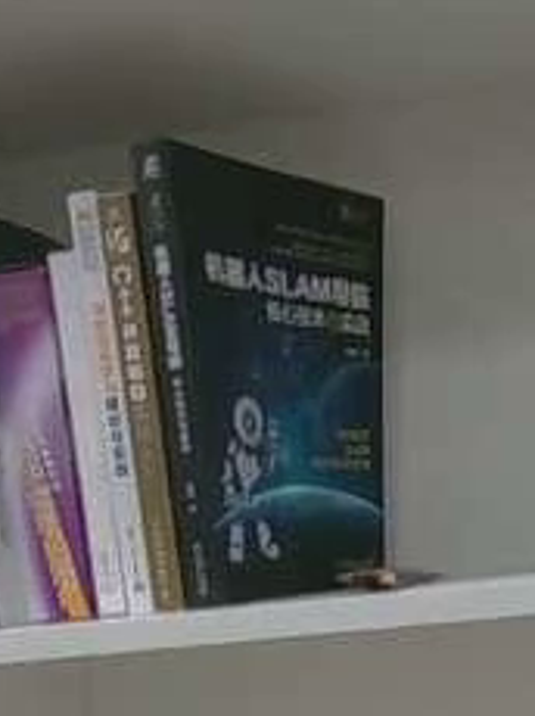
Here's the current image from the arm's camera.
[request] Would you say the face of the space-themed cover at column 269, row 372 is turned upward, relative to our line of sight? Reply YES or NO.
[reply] YES
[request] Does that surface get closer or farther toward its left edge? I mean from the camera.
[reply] Closer.
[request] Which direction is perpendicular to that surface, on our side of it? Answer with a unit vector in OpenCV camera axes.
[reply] x=0.78, y=-0.11, z=-0.62
